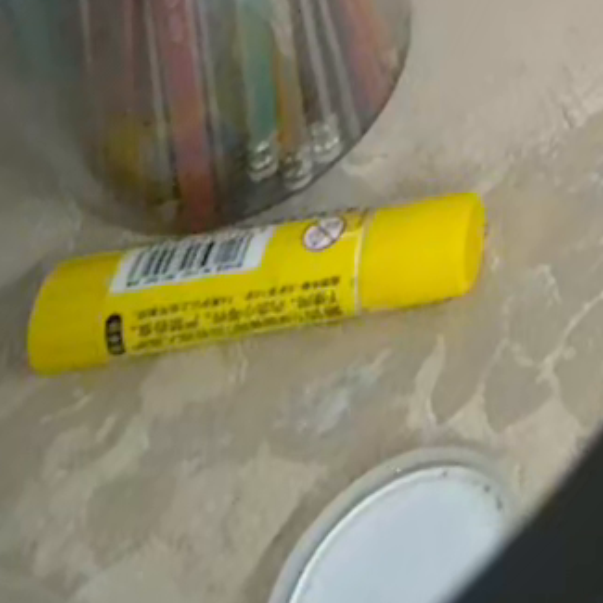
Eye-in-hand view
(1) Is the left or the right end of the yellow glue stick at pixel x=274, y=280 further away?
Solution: Left.
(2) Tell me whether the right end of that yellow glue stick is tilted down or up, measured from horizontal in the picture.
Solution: Up.
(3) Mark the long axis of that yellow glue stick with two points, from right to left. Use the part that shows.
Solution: x=483, y=240 and x=27, y=327
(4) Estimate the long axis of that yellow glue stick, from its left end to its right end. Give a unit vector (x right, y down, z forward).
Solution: (0.96, -0.03, -0.28)
